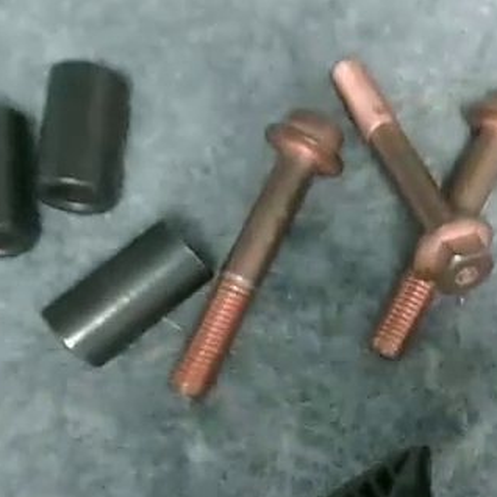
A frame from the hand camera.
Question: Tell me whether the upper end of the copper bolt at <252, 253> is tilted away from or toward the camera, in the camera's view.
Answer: Away

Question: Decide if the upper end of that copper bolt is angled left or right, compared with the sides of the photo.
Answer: Right

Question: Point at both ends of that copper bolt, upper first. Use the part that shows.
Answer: <320, 114> and <183, 395>

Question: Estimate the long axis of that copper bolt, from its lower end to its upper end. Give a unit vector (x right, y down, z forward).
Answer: [0.43, -0.88, 0.21]

